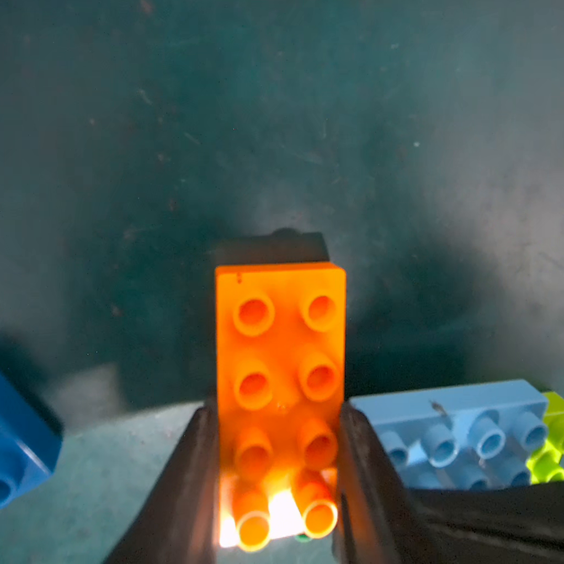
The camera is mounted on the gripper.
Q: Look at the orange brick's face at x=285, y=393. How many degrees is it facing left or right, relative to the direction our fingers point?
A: 11 degrees right
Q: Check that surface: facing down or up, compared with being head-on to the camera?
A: Down
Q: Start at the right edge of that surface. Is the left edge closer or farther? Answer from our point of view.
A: Closer
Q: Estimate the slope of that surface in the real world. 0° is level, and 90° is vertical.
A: 14 degrees
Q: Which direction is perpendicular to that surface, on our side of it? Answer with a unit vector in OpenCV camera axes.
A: x=0.18, y=0.21, z=-0.96
